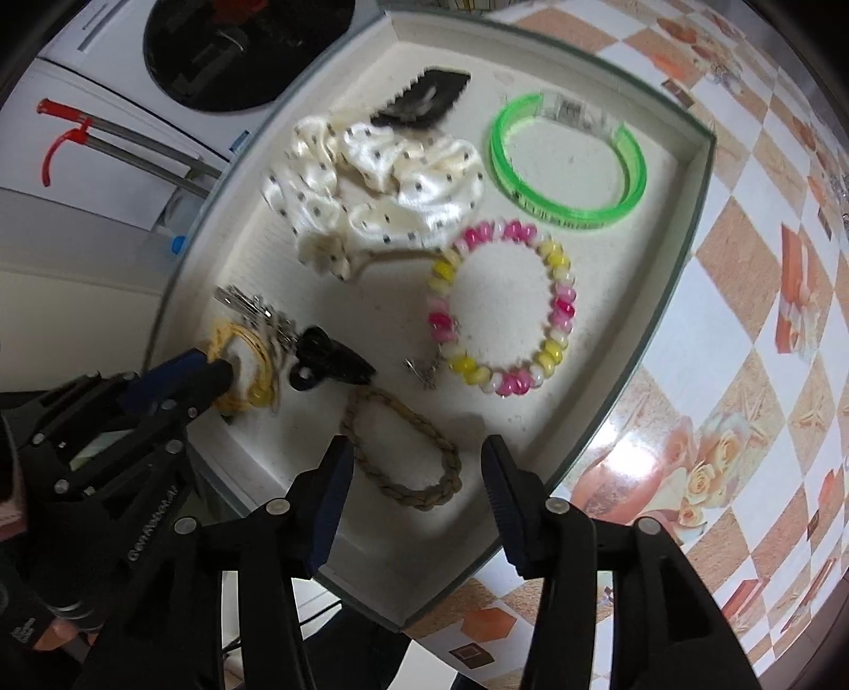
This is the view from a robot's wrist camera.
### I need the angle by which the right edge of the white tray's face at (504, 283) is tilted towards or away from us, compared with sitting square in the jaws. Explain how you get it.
Normal (right, down, forward): [-0.20, -0.04, -0.98]
Line between the fingertips: [1.00, 0.00, 0.03]
Result: towards by 13 degrees

